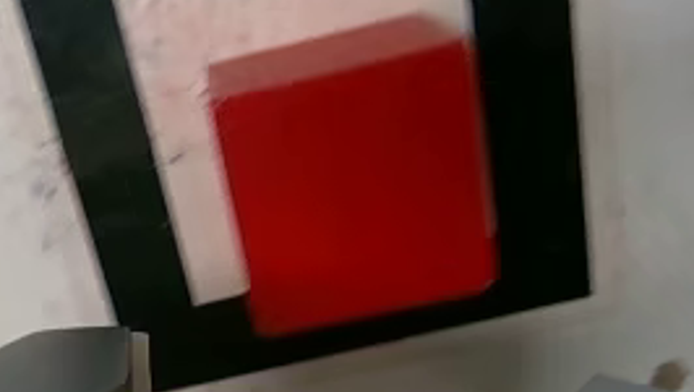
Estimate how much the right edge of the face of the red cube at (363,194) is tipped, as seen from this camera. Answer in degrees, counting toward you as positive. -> -7
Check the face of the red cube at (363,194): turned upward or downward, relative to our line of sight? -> down
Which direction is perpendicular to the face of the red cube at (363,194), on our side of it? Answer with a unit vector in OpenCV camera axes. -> (0.11, 0.26, -0.96)
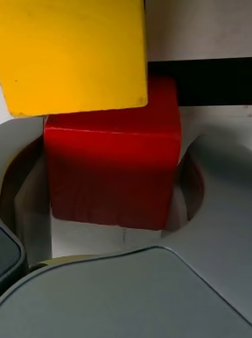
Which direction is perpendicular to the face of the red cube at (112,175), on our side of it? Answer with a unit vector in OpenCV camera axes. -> (-0.01, 0.53, -0.85)
